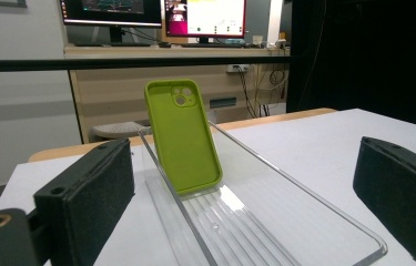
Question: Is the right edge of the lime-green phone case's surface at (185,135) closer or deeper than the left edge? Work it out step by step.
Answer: Normal (right, down, forward): [0.31, -0.32, -0.89]
Result: Deeper.

